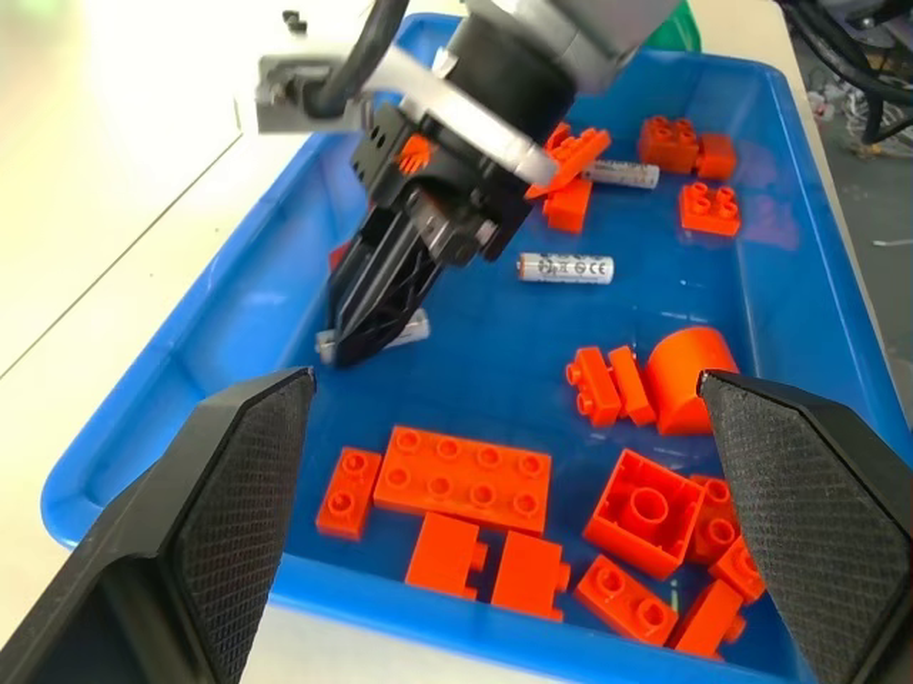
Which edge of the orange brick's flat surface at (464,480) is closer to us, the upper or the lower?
Lower.

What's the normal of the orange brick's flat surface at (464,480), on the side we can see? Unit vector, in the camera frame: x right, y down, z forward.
(0.02, -0.62, -0.79)

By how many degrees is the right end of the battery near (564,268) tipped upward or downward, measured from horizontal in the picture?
Down by 3°.

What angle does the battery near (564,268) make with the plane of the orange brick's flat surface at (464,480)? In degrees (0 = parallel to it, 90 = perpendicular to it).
3°.

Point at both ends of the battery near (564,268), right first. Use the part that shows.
(613,271) and (516,266)

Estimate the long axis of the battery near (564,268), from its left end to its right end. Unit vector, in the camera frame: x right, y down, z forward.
(1.00, 0.05, 0.05)

